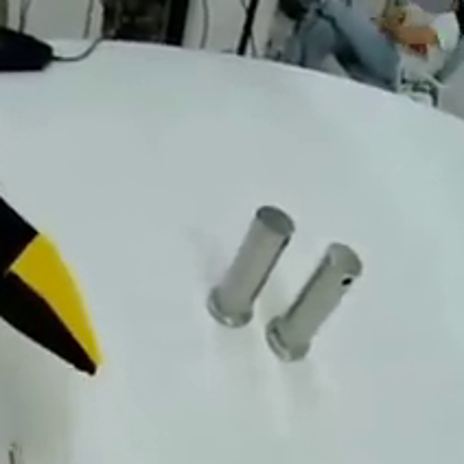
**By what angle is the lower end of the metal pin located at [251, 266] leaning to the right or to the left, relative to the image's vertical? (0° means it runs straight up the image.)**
28 deg left

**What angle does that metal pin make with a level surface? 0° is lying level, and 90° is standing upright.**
88 deg

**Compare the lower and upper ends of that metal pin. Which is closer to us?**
Upper

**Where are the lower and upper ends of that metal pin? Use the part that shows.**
[220, 322] and [280, 209]

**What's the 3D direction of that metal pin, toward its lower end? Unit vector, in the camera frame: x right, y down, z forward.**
(-0.35, 0.73, 0.58)

